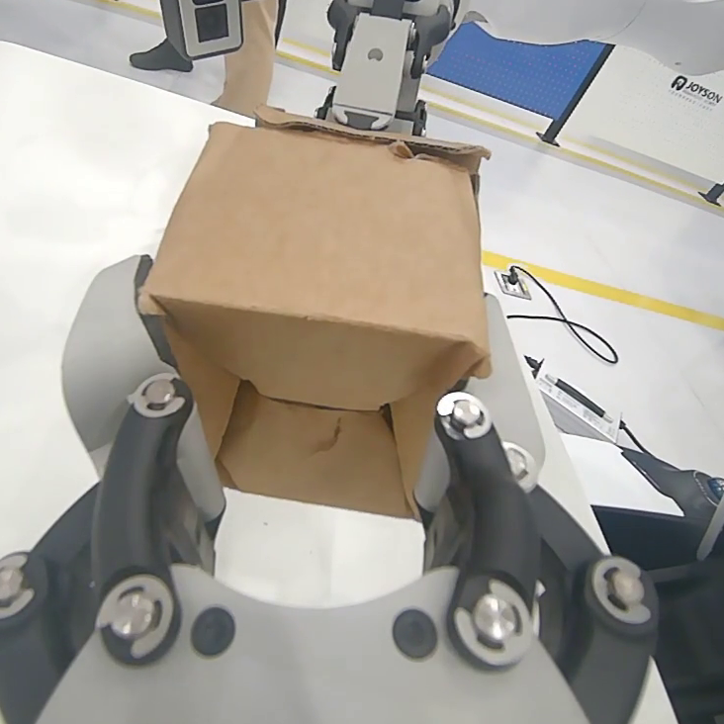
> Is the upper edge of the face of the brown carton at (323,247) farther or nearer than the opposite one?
Farther.
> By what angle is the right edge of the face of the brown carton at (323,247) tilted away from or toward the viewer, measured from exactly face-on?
Away by 4 degrees.
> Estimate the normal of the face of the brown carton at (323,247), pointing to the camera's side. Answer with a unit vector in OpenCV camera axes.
(0.13, -0.44, -0.89)
